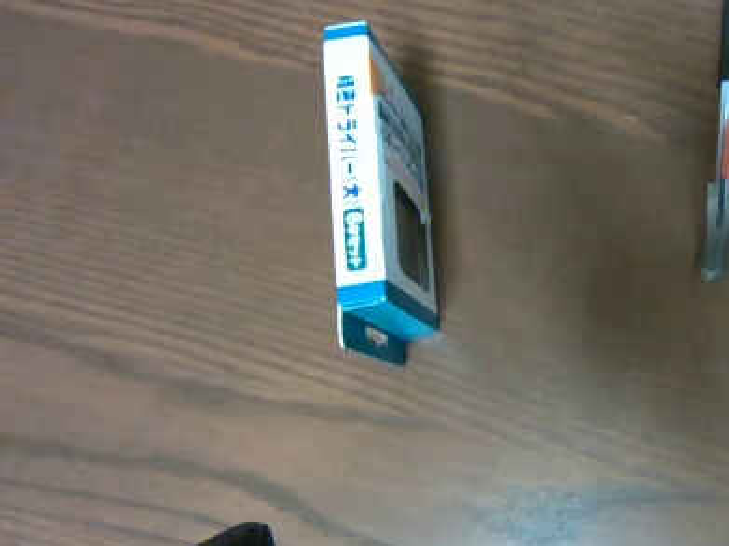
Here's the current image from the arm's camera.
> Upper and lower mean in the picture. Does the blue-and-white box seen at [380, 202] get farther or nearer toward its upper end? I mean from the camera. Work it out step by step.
Ends: upper [365, 23]; lower [394, 363]
Axis, lower to upper (right, down, forward): x=-0.06, y=-0.97, z=0.22
Result: farther
